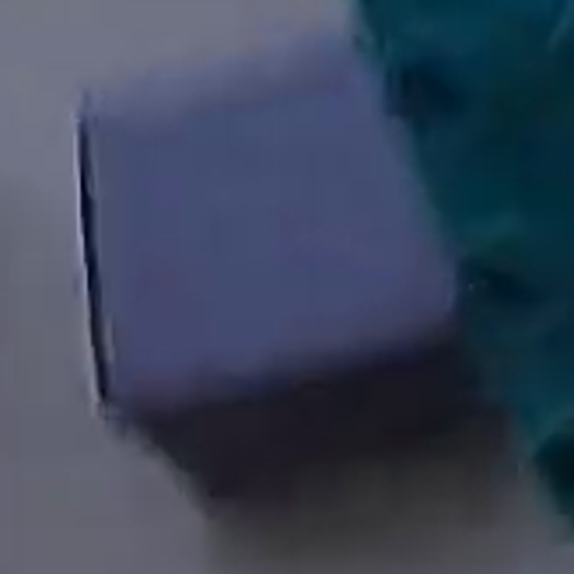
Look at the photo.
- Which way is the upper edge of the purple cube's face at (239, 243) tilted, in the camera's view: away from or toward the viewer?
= Away.
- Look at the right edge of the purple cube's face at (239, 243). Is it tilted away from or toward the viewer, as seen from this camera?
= Toward.
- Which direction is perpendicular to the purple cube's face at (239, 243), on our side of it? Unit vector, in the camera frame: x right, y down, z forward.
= (-0.41, -0.48, -0.78)
